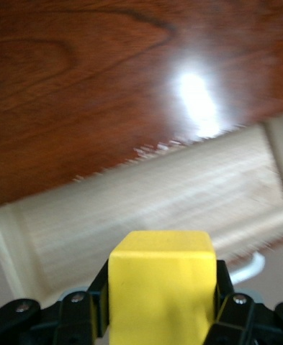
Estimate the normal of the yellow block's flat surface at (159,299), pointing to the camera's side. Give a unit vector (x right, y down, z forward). x=-0.14, y=-0.08, z=-0.99
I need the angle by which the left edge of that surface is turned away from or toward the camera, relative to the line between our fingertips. 1 degree toward.
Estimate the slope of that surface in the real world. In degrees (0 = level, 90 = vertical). 5 degrees.
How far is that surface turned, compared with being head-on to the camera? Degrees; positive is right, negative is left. -4
